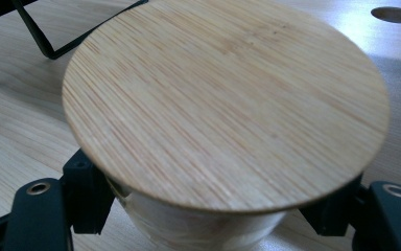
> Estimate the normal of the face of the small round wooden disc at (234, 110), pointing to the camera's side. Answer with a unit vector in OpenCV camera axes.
(0.05, -0.54, -0.84)
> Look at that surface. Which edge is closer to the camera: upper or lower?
Lower.
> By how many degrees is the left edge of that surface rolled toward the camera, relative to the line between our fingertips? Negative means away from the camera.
-2
